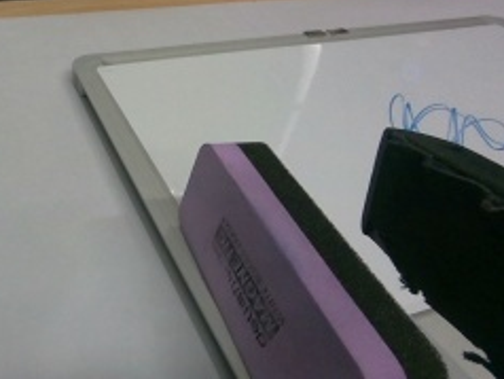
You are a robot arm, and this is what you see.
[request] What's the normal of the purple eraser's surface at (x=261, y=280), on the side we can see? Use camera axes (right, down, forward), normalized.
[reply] [-0.83, 0.03, -0.55]
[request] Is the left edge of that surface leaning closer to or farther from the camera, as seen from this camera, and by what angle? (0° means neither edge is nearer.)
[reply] 57 degrees farther
